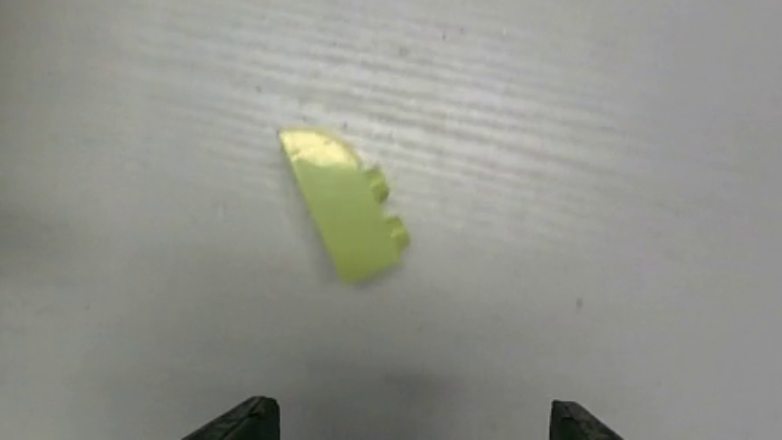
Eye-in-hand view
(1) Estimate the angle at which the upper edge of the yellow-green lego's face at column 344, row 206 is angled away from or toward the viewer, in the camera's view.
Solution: Away from the viewer by 2 deg
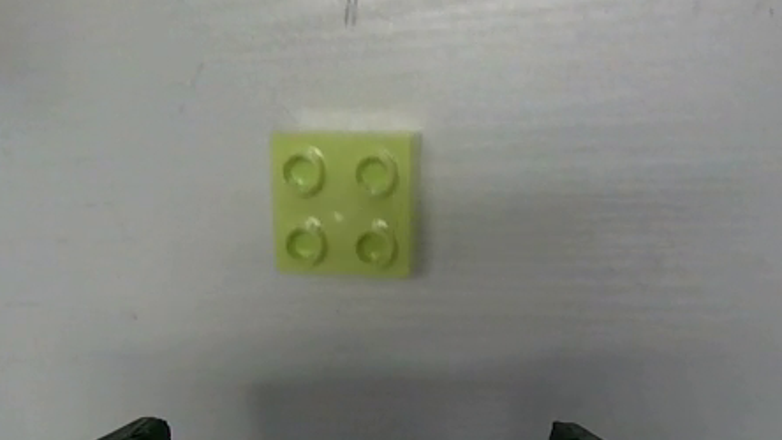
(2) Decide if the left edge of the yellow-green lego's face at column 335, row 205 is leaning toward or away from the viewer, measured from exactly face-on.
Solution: Away from the viewer
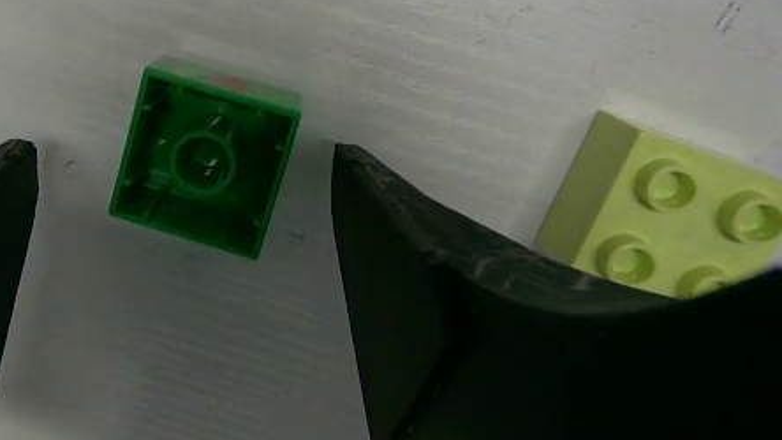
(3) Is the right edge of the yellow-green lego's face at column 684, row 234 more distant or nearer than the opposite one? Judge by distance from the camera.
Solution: More distant
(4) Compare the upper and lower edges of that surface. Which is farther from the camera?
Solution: The lower edge
